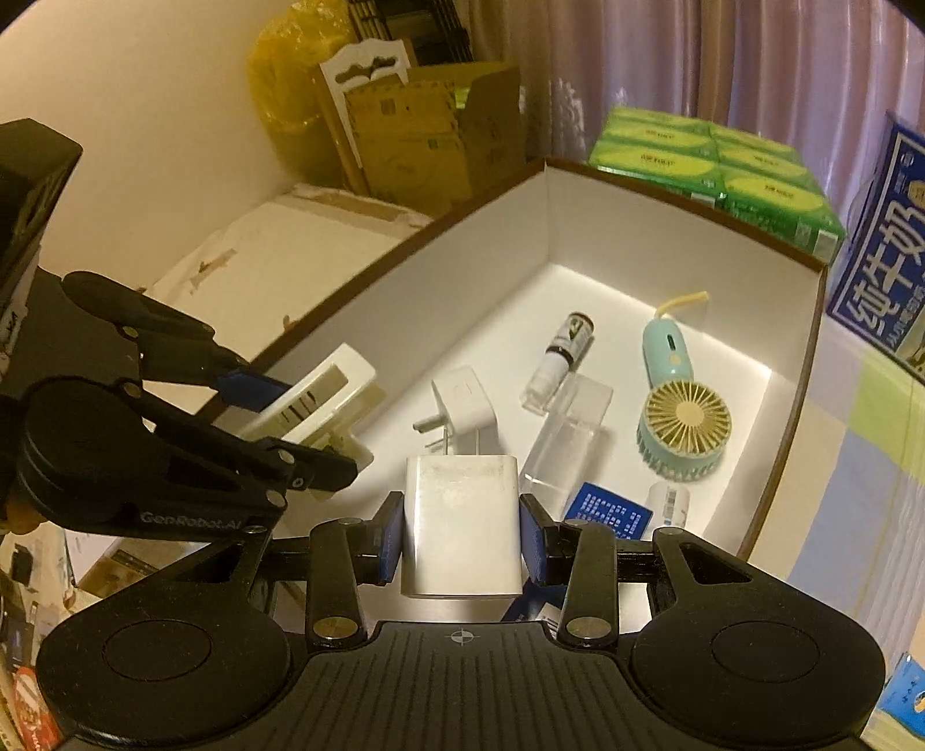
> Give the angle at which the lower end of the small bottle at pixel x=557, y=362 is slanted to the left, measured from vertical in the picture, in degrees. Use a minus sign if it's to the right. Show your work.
Ends: lower x=527, y=410; upper x=585, y=315
Result: 31
